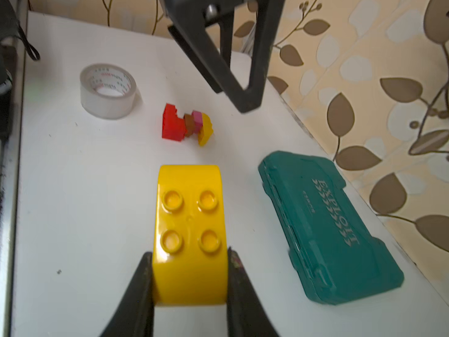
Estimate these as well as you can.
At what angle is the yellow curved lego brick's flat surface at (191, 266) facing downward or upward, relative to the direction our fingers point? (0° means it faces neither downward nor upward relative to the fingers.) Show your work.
Normal (right, down, forward): (0.17, -0.22, -0.96)
Fingers: (-0.14, -0.52, 0.84)
Result: 44 degrees up

